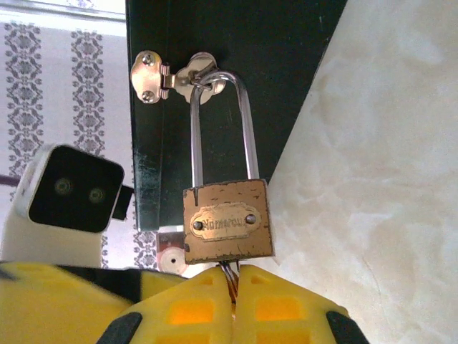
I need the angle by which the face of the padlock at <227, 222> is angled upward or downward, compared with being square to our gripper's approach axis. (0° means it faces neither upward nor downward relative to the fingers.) Up by 38°.
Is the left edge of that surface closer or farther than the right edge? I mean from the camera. Farther.
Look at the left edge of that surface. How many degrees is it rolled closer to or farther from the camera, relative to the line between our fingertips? Farther by 11°.
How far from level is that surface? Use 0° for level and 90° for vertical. 62°.
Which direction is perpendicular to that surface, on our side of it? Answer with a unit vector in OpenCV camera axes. (-0.19, -0.22, -0.96)
